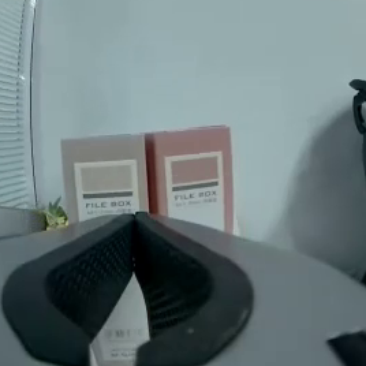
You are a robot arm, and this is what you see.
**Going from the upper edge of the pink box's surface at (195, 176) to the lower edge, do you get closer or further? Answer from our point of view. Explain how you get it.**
Normal (right, down, forward): x=0.25, y=0.27, z=-0.93
Result: Further

